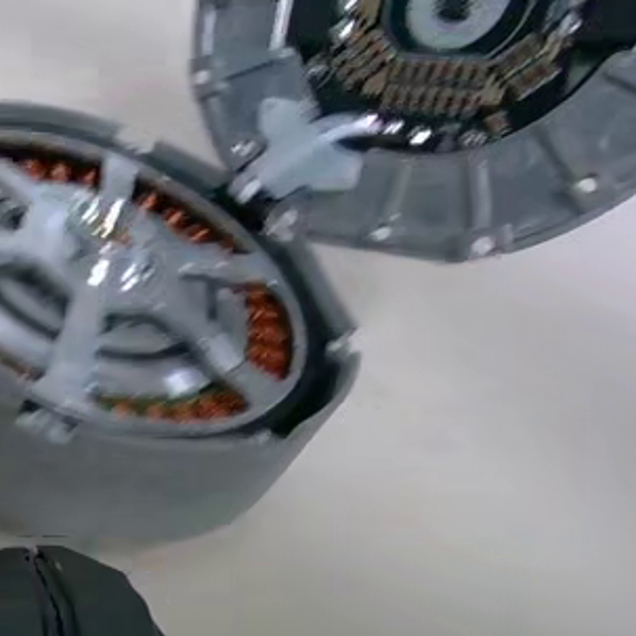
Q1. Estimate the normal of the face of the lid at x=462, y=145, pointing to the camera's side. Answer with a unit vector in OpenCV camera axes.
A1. (-0.12, 0.18, -0.98)

